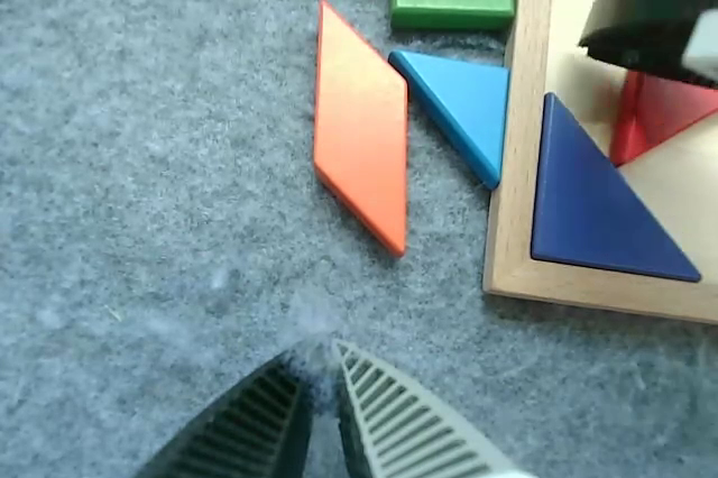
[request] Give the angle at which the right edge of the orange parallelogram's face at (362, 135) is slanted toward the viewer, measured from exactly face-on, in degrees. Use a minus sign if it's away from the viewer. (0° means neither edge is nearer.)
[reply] -3
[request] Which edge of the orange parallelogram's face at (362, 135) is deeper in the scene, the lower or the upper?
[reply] Upper.
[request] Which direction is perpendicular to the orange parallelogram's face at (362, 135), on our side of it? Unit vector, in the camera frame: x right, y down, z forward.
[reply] x=0.04, y=-0.21, z=-0.98
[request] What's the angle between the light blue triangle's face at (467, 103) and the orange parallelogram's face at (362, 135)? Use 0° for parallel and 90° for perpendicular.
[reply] 1 deg.
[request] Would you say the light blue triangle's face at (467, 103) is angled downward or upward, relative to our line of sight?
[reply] Up.
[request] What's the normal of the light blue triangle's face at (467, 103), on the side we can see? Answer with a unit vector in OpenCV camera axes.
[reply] x=0.06, y=-0.21, z=-0.97
